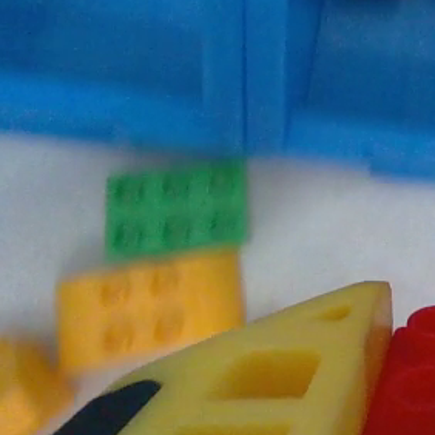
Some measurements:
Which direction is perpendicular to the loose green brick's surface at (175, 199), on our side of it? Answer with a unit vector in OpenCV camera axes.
[-0.14, 0.01, -0.99]
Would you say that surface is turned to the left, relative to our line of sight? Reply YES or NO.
YES
